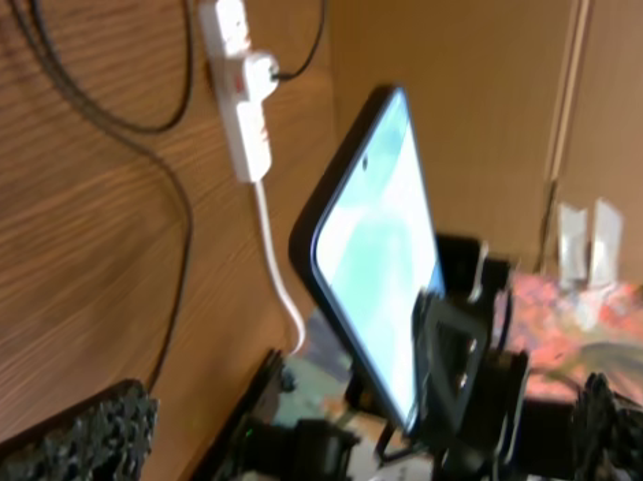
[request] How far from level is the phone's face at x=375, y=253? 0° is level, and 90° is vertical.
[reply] 13°
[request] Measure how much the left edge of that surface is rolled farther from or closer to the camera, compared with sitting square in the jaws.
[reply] closer by 63°
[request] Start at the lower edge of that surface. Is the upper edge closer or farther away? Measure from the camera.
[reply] closer
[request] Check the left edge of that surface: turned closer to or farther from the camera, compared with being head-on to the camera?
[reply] closer
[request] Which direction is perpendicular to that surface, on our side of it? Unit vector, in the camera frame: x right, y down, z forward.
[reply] x=0.84, y=0.15, z=-0.52
